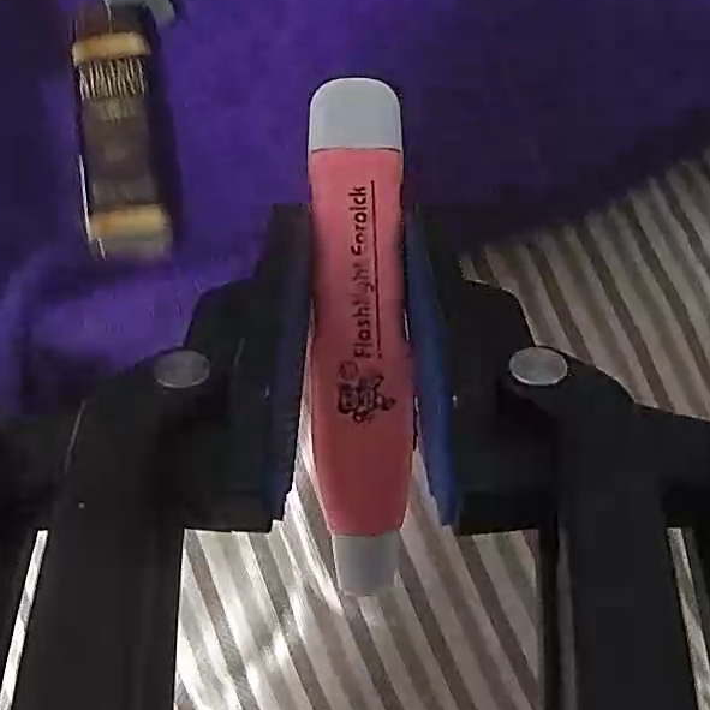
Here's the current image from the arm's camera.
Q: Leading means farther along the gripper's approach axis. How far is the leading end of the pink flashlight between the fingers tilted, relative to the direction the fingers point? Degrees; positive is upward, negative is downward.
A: 48
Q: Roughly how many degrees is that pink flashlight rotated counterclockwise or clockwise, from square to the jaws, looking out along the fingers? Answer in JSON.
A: {"direction": "CCW", "degrees": 1}
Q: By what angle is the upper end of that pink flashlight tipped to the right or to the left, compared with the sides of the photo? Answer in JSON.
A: {"direction": "left", "degrees": 1}
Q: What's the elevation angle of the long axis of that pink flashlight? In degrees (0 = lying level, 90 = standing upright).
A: 7°
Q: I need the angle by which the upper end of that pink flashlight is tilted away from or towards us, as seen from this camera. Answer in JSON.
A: {"direction": "away", "degrees": 4}
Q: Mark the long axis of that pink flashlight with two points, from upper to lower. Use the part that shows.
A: (357, 78) and (364, 596)
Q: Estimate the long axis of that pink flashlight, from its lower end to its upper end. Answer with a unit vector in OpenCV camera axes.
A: [-0.01, -1.00, 0.03]
